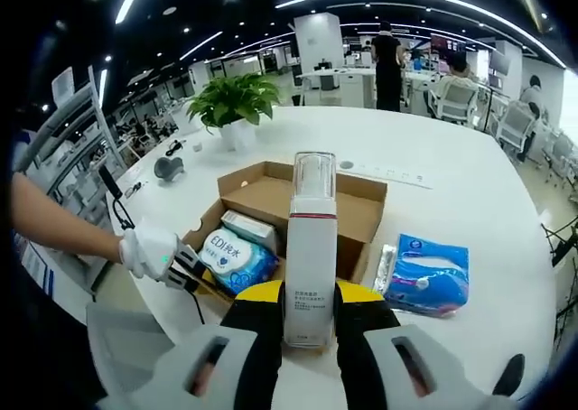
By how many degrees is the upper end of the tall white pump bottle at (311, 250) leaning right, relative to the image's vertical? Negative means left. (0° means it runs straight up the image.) 1
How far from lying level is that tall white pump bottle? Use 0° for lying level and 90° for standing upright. 32°
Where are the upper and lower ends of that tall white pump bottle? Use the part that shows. (311, 151) and (309, 348)
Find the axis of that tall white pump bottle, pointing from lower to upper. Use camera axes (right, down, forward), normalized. [0.03, -0.97, 0.23]
